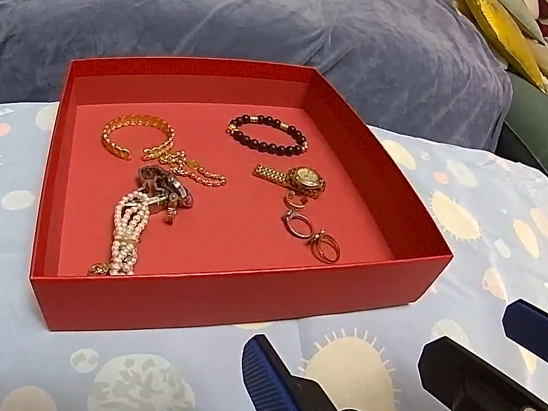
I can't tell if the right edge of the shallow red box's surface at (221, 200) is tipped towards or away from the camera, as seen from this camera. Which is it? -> away from the camera
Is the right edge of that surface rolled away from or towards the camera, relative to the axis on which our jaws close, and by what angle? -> towards the camera by 2°
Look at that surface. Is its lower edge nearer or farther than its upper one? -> nearer
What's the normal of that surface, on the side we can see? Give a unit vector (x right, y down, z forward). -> x=0.27, y=-0.70, z=-0.66
